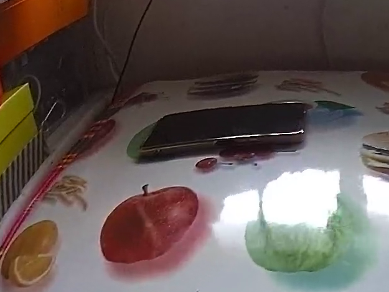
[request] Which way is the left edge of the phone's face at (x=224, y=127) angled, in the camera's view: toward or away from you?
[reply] Away from me.
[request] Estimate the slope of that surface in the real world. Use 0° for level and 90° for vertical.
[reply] 2 degrees.
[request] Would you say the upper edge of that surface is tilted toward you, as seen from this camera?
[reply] No.
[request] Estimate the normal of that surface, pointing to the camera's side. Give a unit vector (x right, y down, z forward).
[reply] [-0.23, -0.85, -0.47]
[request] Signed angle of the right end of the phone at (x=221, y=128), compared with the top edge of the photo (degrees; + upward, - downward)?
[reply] 8
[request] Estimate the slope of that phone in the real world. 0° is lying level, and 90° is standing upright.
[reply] 1 degree.
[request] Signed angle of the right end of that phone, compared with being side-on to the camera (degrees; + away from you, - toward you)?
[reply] -13
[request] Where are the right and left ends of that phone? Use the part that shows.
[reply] (x=307, y=120) and (x=137, y=142)
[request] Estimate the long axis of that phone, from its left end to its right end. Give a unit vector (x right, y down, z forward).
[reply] [0.95, -0.10, -0.29]
